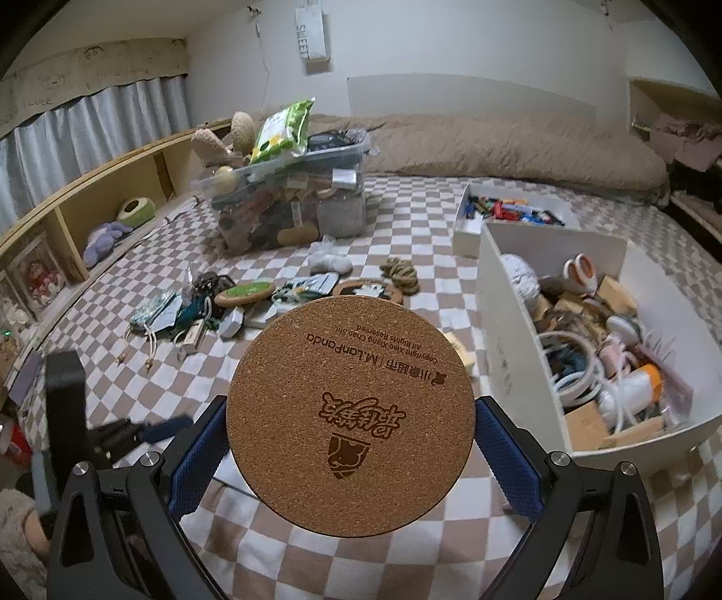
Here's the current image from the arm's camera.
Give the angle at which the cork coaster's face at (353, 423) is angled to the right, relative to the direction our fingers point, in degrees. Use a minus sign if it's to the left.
4
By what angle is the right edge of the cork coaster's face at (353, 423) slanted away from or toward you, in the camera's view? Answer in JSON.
{"direction": "away", "degrees": 3}
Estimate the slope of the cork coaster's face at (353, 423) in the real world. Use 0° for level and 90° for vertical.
32 deg.
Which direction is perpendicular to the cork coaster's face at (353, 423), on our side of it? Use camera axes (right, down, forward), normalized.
x=0.09, y=-0.40, z=-0.91
